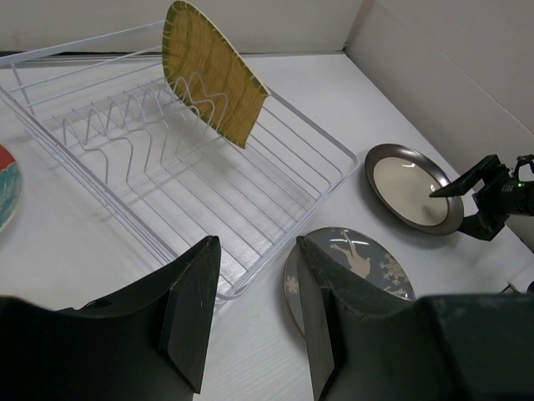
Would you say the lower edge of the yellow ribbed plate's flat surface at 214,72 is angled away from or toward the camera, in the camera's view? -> Away
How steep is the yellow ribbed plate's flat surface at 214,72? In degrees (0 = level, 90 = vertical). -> 85°
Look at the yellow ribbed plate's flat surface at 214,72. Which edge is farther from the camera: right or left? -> Left
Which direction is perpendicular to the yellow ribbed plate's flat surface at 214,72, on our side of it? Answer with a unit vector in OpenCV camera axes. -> x=-0.65, y=0.53, z=-0.54
